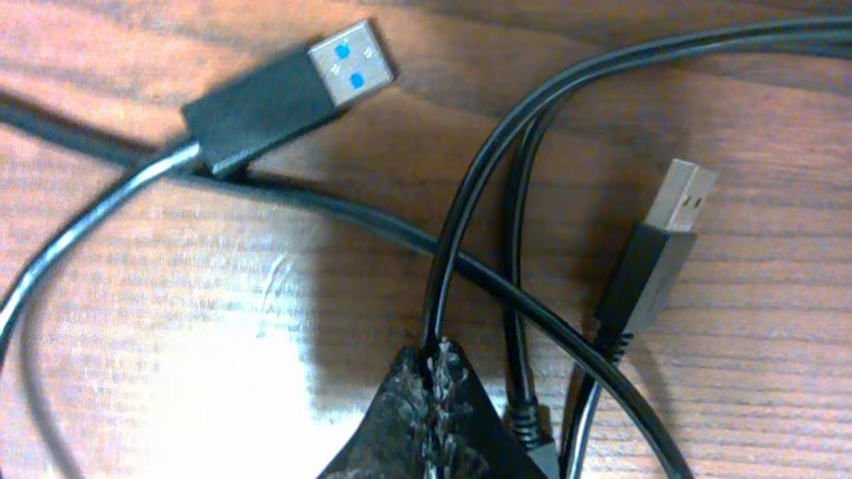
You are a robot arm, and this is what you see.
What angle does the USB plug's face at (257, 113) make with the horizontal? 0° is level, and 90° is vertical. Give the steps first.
Normal (right, down, forward): x=0.01, y=0.16, z=-0.99
Up: x=-0.04, y=0.17, z=-0.99
Result: 2 deg.
